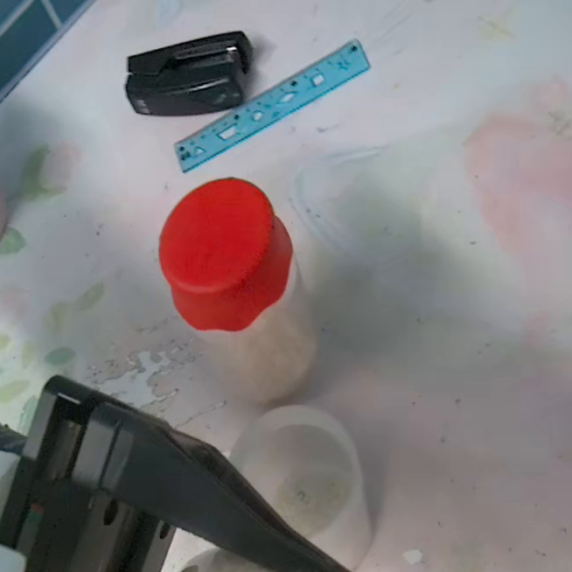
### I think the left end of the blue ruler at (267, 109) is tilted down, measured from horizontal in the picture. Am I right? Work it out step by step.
Ends: left (178, 161); right (367, 52)
Result: Yes

